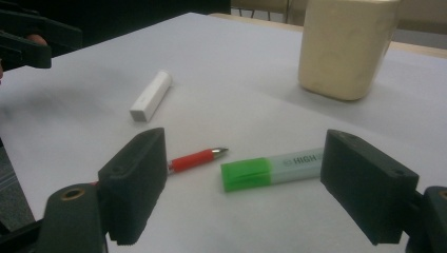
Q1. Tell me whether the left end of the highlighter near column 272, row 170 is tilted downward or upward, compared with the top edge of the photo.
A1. Downward.

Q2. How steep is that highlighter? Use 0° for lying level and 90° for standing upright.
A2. 1 deg.

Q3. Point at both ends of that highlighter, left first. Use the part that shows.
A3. column 222, row 179 and column 326, row 160

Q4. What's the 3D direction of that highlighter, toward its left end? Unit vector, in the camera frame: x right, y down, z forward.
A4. (-0.99, 0.16, -0.06)

